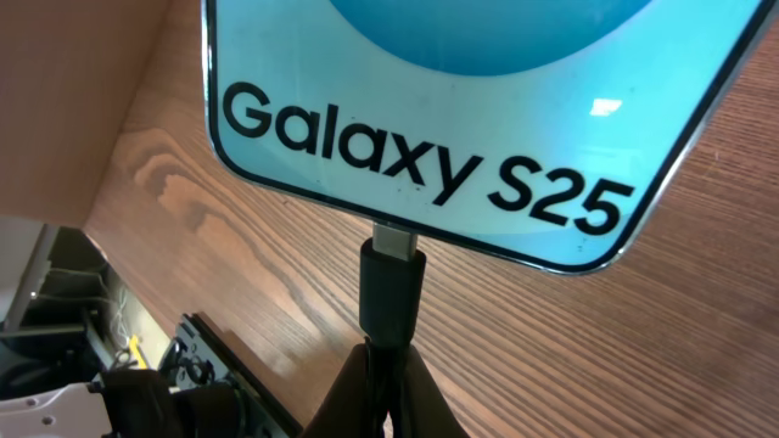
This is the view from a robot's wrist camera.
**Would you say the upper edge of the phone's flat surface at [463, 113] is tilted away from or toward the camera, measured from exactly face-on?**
Toward.

